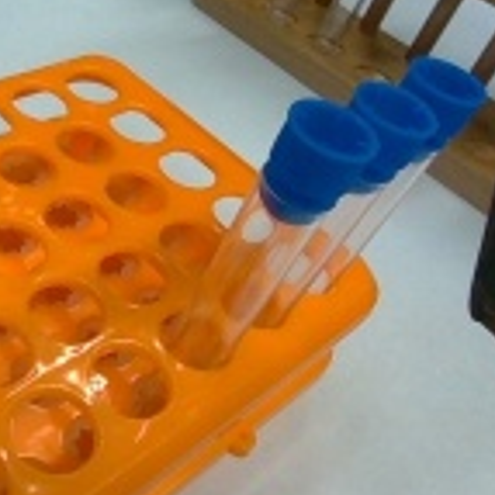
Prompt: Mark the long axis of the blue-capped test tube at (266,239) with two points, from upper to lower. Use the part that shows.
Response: (349,111) and (185,364)

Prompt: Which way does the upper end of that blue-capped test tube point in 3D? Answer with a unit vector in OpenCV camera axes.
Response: [0.37, -0.59, -0.72]

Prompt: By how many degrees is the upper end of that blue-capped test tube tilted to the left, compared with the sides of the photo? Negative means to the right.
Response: -33

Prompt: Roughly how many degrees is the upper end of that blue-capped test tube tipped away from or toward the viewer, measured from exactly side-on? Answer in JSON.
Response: {"direction": "toward", "degrees": 47}

